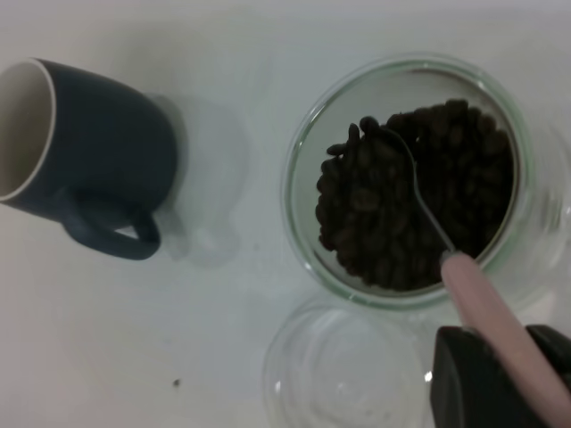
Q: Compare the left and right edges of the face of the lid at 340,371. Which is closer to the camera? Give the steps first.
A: Normal (right, down, forward): (-0.52, -0.13, -0.84)
Result: the right edge
